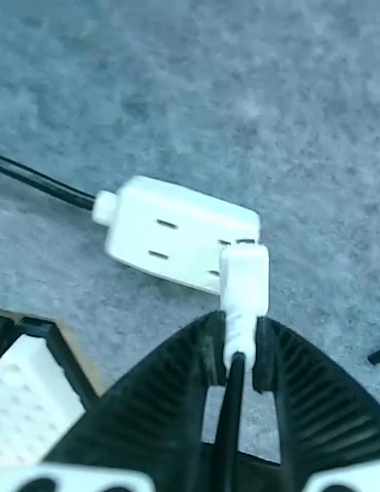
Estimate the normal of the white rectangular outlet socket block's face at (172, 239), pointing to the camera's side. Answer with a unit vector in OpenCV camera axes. x=-0.18, y=0.33, z=-0.93
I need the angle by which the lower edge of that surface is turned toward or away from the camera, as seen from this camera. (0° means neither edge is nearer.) 19 deg away.
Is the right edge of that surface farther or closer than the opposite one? Closer.
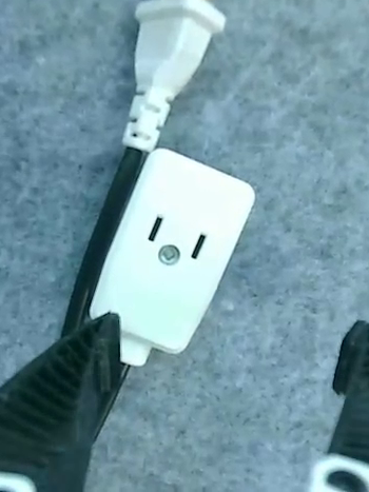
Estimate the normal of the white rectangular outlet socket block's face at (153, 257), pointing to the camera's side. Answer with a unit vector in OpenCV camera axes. x=0.07, y=0.13, z=-0.99
